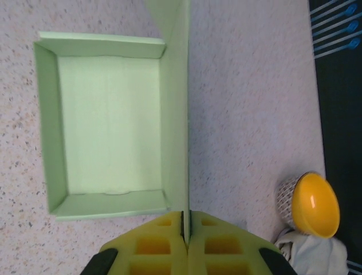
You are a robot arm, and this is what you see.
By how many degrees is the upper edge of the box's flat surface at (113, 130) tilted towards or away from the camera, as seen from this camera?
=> Towards by 5 degrees.
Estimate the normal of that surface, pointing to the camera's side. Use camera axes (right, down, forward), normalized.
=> (0.23, 0.12, -0.97)
